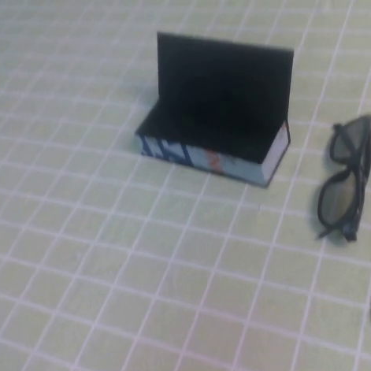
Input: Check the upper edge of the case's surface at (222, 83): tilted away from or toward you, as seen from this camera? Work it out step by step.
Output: Normal (right, down, forward): (-0.53, 0.35, -0.77)
Result: toward
